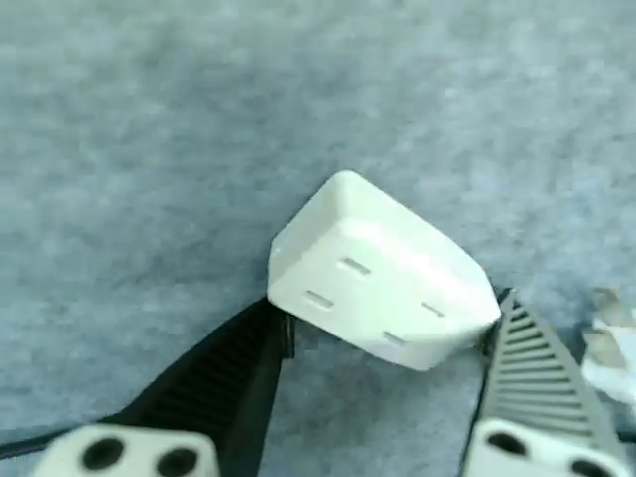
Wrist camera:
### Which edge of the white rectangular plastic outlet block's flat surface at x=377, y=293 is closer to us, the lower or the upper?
The upper edge

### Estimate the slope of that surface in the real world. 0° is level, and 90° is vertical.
12°

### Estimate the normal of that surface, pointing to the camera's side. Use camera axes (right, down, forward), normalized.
(-0.10, 0.64, -0.76)

